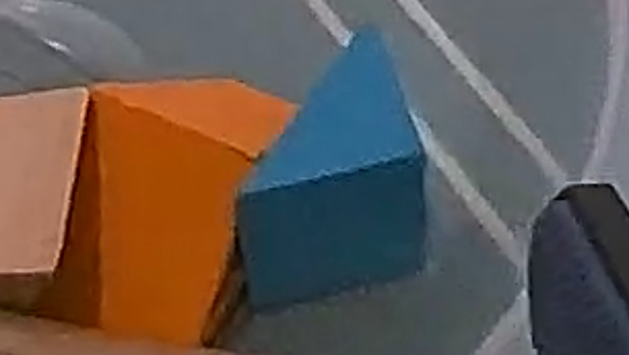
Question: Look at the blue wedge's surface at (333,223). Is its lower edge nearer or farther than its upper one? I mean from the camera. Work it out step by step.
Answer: Normal (right, down, forward): x=0.25, y=0.75, z=-0.61
Result: farther

